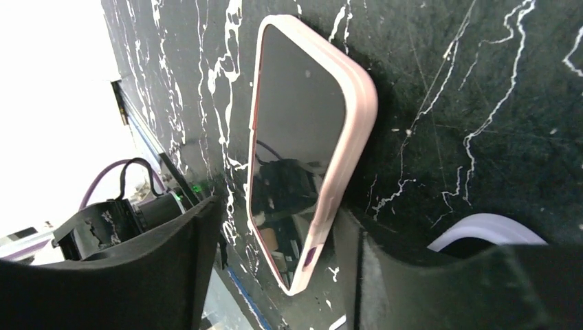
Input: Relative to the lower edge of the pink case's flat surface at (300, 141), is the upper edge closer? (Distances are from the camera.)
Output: Yes
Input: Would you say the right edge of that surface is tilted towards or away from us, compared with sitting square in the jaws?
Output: Towards us
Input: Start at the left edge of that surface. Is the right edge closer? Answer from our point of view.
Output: Yes
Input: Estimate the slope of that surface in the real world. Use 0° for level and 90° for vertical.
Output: 9°
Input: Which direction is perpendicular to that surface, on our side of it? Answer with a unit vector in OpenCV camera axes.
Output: (-0.86, 0.24, -0.45)
